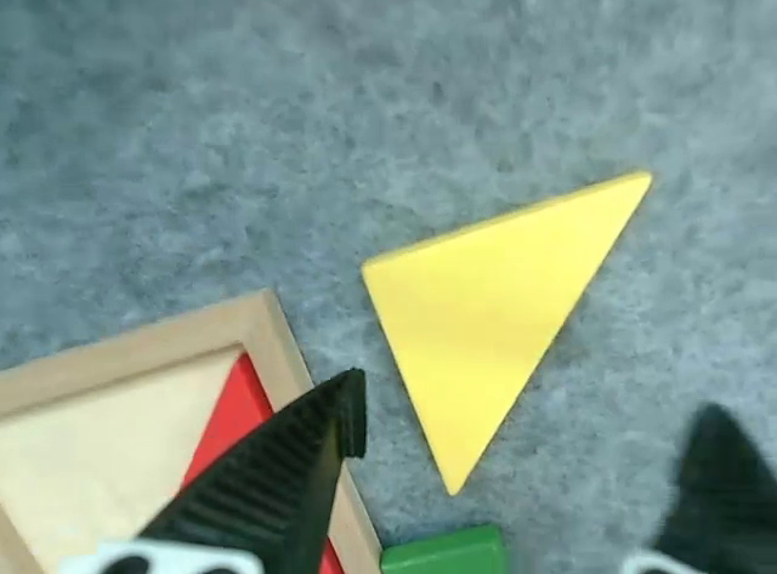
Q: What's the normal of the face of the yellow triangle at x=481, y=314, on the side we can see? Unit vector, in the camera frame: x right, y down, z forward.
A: x=-0.11, y=0.29, z=-0.95
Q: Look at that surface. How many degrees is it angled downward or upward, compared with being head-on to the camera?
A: Downward by 20 degrees
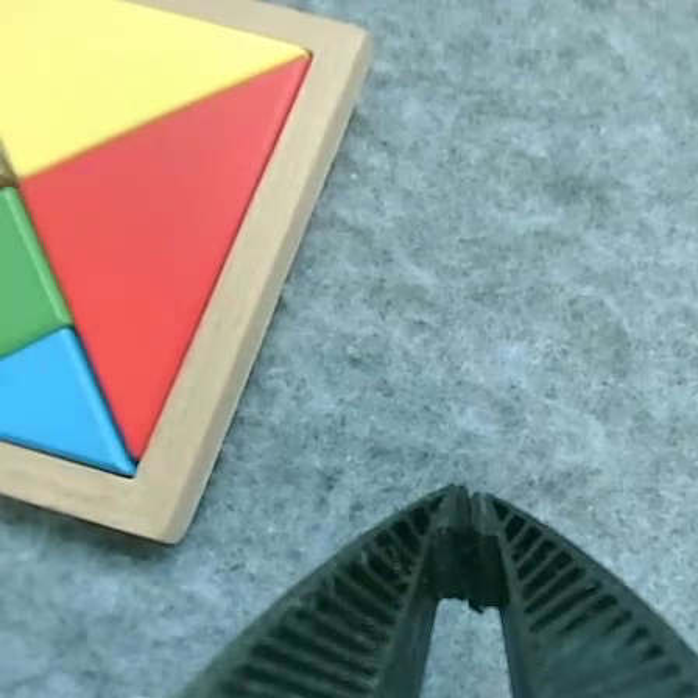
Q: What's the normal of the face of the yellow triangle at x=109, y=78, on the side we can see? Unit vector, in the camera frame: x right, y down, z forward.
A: x=-0.18, y=-0.27, z=-0.94
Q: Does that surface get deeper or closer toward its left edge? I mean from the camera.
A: Deeper
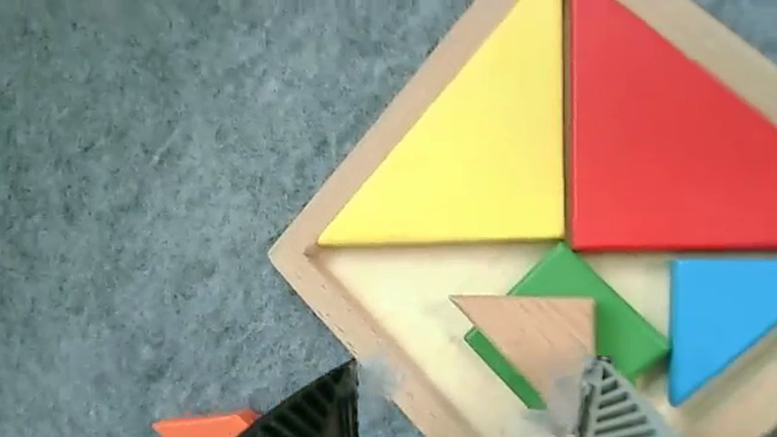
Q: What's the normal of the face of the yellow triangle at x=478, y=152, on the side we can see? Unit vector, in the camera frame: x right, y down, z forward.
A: x=-0.34, y=-0.12, z=-0.93
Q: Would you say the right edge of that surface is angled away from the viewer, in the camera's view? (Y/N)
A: N
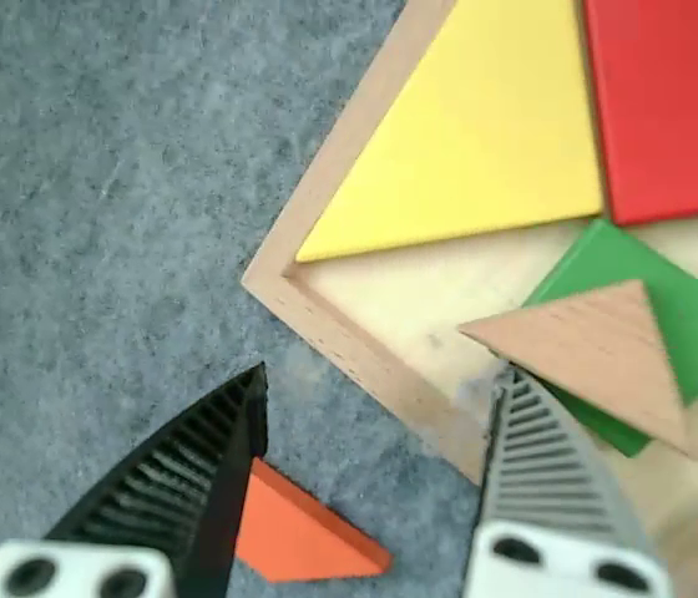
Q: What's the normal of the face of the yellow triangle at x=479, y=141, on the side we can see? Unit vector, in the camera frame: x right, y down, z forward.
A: x=-0.35, y=0.10, z=-0.93
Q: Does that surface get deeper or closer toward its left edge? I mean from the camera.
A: Deeper
